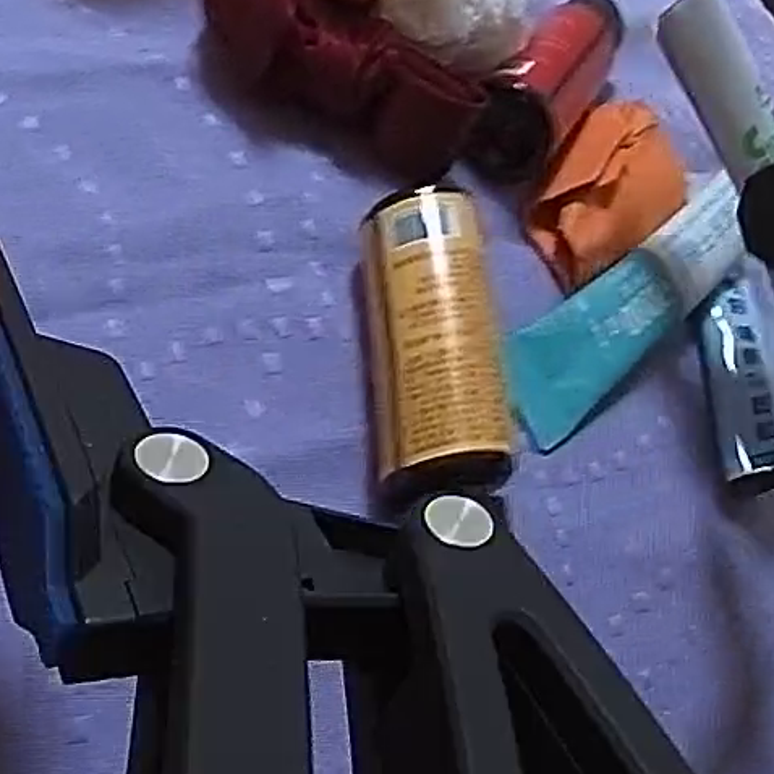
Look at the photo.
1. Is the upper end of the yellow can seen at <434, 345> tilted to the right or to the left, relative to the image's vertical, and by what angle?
7° left
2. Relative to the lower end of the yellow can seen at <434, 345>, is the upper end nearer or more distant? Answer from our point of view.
More distant
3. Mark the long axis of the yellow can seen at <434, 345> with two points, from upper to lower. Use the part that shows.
<409, 191> and <449, 500>
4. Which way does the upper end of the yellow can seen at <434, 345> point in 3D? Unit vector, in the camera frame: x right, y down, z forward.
(-0.13, -0.91, 0.39)
